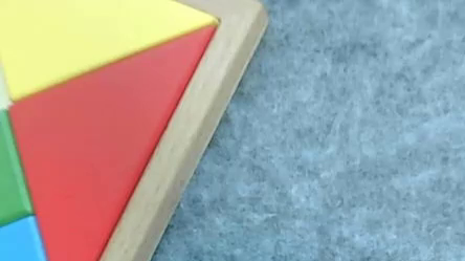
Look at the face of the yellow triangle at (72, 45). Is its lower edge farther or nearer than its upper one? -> nearer
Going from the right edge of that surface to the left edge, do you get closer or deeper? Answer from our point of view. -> deeper
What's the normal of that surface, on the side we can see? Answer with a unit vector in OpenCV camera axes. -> (-0.28, -0.37, -0.88)
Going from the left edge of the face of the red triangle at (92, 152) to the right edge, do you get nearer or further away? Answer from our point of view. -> nearer
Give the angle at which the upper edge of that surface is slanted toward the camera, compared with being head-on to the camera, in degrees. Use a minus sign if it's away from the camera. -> -20
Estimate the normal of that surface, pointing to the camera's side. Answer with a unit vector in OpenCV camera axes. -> (-0.27, -0.36, -0.89)
